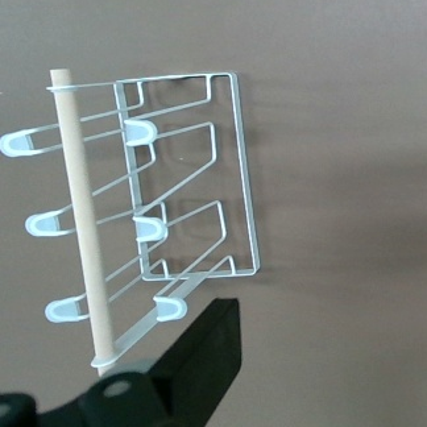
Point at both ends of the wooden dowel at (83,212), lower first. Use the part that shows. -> (107,359) and (60,69)
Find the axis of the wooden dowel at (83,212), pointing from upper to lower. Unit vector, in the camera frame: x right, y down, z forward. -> x=0.14, y=0.95, z=0.28
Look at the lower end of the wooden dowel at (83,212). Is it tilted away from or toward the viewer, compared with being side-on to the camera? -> Away.
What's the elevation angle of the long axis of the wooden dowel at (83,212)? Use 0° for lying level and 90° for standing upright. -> 0 degrees.
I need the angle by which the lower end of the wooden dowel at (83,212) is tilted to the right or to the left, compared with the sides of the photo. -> 9 degrees right.
